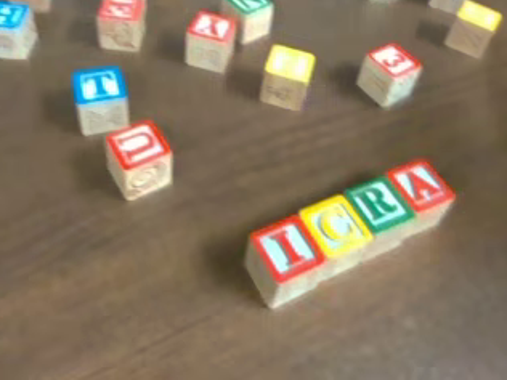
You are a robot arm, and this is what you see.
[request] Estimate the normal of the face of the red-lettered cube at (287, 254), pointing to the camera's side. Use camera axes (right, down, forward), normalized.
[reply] (0.11, -0.56, -0.82)
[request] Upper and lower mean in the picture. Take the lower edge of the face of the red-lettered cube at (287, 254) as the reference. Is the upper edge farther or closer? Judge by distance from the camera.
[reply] farther
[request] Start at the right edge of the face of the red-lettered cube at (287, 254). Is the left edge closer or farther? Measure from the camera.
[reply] closer
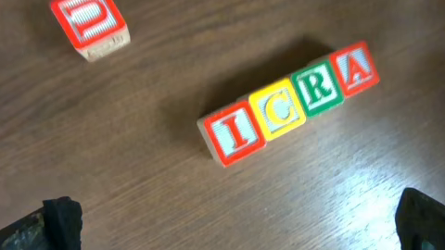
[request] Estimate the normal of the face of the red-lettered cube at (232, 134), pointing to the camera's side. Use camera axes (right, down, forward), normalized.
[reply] (0.21, 0.02, -0.98)
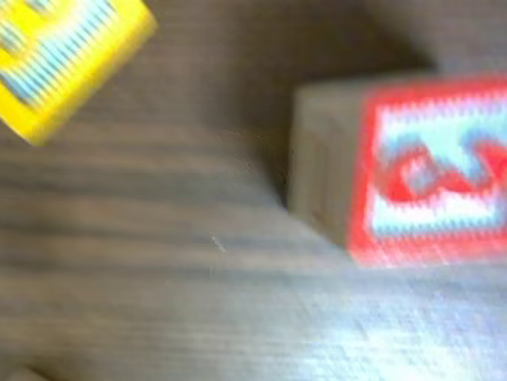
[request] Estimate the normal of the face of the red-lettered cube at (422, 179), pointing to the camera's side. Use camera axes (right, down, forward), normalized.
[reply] (0.29, 0.20, -0.94)
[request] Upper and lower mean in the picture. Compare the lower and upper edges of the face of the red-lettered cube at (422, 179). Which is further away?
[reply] lower
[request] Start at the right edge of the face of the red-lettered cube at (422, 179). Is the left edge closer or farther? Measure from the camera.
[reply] closer
